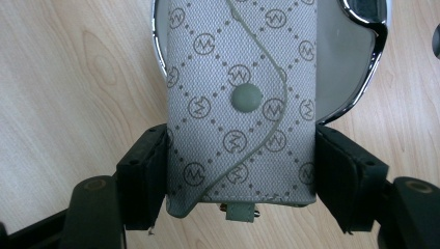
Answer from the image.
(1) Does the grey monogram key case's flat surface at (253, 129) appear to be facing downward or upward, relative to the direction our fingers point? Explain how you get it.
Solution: Normal (right, down, forward): x=0.06, y=0.00, z=-1.00
Fingers: x=-0.01, y=-0.31, z=0.95
Result: upward
